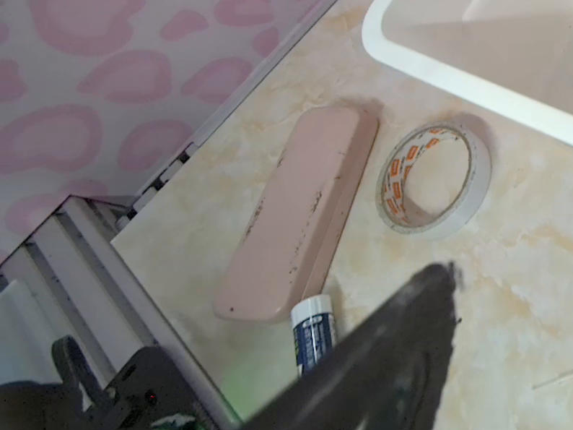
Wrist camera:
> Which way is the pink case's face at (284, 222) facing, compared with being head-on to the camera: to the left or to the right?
to the left
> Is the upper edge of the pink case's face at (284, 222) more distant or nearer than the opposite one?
more distant
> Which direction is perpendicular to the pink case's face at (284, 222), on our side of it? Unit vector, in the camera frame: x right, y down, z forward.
[-0.66, -0.28, -0.69]
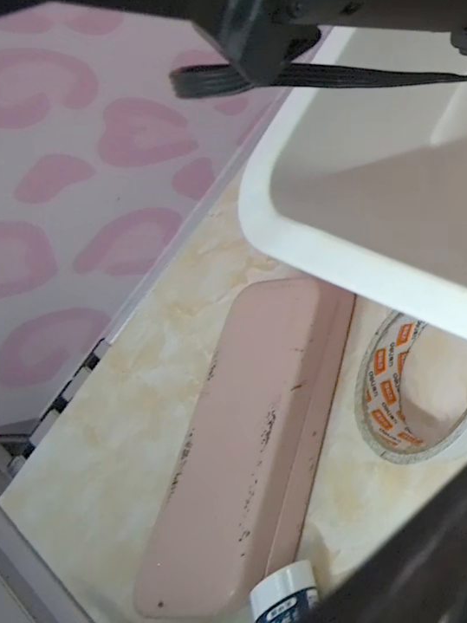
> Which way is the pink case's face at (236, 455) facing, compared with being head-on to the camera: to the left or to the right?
to the left
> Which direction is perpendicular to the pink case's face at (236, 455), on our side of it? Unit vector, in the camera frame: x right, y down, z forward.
[-0.75, -0.23, -0.62]
